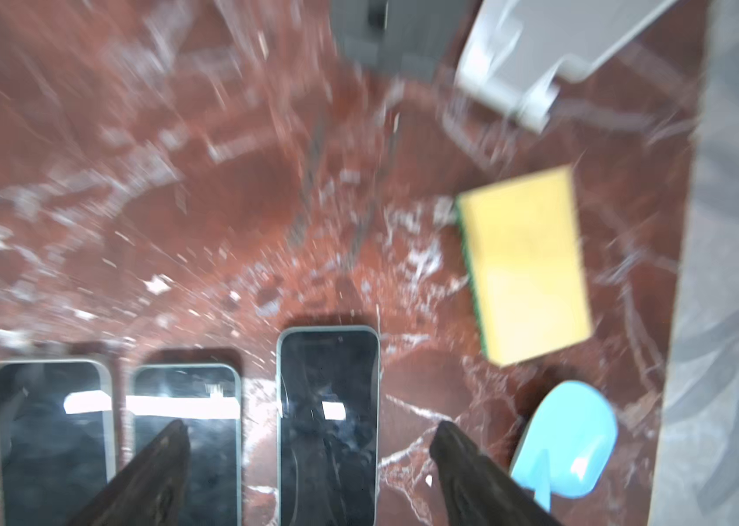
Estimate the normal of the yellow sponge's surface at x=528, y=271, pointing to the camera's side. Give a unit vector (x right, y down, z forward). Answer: x=0.26, y=0.06, z=-0.97
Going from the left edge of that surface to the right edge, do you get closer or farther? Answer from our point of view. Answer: farther
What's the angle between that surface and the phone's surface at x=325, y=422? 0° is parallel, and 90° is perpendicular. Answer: 2 deg
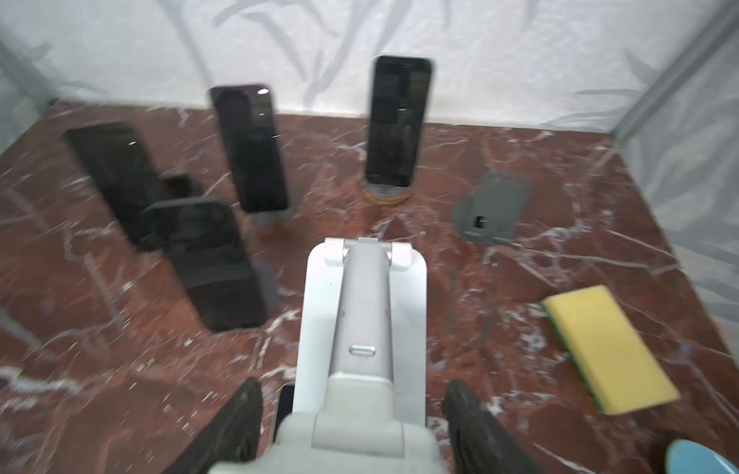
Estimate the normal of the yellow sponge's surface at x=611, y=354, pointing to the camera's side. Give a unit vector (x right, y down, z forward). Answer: x=0.00, y=-0.53, z=-0.85
